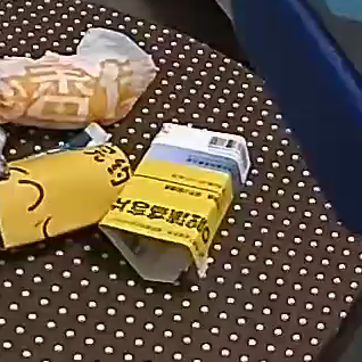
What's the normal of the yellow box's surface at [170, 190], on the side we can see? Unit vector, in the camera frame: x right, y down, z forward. [-0.01, -0.69, -0.72]
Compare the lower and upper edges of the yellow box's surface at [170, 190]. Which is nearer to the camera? The lower edge
